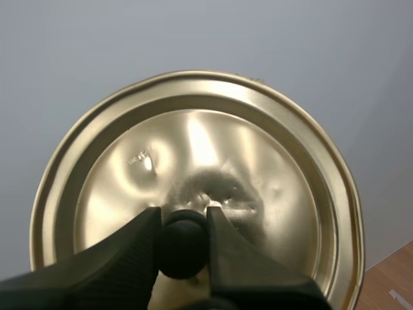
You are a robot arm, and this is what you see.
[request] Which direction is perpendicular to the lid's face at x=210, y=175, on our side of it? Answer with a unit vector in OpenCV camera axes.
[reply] x=-0.10, y=-0.05, z=-0.99
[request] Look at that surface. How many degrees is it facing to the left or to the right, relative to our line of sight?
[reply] to the left by 5°
